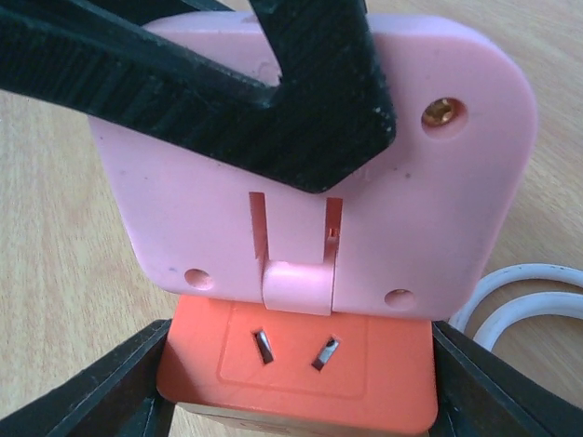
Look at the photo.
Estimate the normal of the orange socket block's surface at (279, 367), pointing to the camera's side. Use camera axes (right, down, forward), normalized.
(-0.12, -0.46, -0.88)
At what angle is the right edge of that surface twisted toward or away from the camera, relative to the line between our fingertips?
6° toward the camera.
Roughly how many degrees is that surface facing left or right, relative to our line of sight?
8° left.
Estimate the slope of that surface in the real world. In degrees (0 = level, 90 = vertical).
9°.
